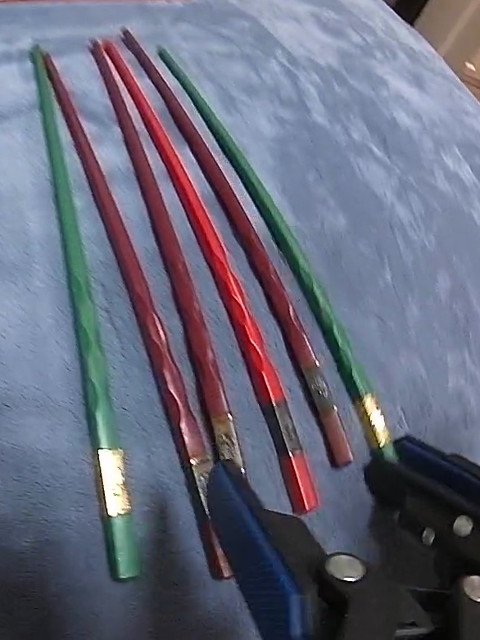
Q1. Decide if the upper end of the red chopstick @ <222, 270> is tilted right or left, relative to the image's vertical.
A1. Left.

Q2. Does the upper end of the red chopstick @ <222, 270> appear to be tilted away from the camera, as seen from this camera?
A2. Yes.

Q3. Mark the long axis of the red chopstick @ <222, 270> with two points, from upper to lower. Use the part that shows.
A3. <106, 40> and <308, 512>

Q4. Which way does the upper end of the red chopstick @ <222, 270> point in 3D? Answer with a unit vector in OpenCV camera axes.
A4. [-0.36, -0.89, 0.29]

